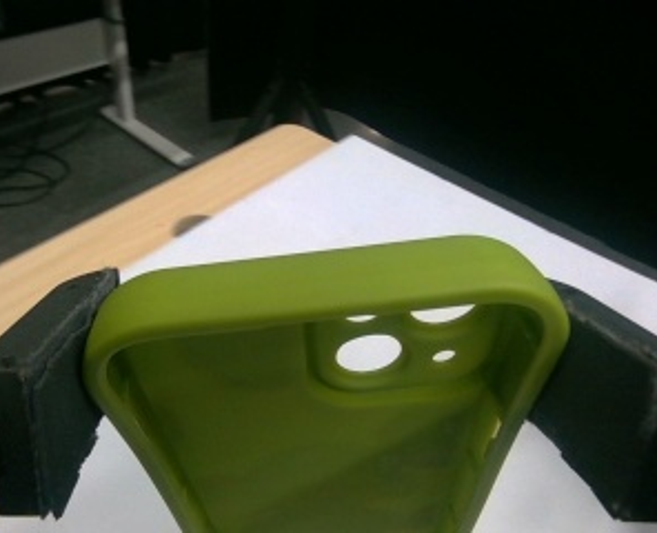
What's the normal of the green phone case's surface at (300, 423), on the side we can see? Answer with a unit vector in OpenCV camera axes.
x=0.13, y=0.59, z=-0.80
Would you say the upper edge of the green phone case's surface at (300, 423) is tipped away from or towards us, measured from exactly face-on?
Towards.
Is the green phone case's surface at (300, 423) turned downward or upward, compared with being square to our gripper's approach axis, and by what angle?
Down by 19°.
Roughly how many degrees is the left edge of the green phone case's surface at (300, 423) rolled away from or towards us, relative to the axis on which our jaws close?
Towards by 2°.
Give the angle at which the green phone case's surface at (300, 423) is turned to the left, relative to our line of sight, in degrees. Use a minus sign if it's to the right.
-7
